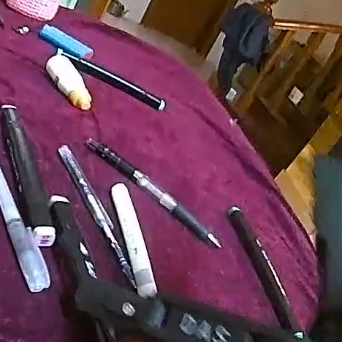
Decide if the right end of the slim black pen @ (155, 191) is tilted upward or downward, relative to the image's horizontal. downward
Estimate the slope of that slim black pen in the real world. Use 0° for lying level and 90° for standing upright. 0°
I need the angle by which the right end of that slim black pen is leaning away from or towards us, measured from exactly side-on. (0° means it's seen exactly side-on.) 0°
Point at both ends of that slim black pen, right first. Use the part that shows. (219, 248) and (87, 139)
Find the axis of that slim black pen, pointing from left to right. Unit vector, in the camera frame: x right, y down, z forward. [0.79, 0.61, 0.01]
